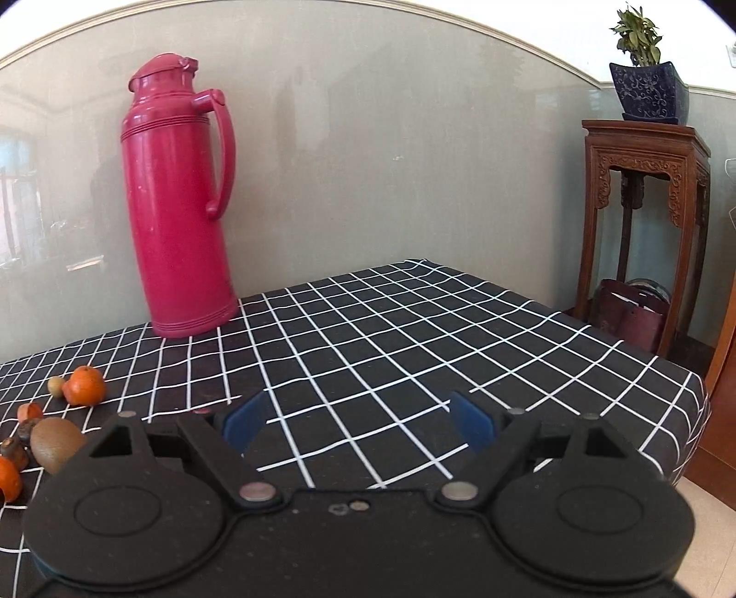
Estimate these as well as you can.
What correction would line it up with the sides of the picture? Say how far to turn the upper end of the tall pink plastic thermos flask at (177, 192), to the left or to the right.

turn it 2° right

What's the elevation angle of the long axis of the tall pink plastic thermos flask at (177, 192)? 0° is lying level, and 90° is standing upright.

84°

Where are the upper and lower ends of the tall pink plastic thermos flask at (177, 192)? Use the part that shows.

(183, 51) and (193, 334)

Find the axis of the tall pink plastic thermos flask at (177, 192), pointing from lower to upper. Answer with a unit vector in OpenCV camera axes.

[0.00, -0.96, -0.29]

